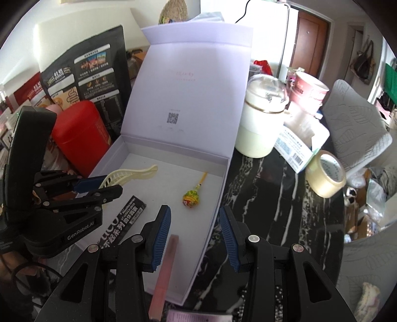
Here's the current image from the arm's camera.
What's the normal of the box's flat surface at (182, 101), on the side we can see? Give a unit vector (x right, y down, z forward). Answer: (-0.21, 0.03, -0.98)
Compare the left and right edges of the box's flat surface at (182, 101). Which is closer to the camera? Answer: Right
